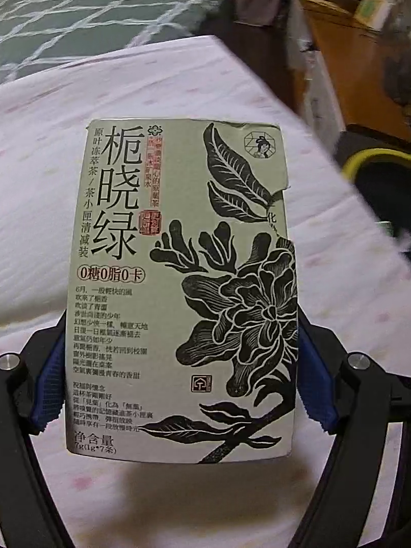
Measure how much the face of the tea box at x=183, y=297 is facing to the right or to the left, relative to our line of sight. to the right by 2°
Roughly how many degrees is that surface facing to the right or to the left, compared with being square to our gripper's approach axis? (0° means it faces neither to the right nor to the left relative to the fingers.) 0°
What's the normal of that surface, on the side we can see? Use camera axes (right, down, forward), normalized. [0.10, -0.16, -0.98]
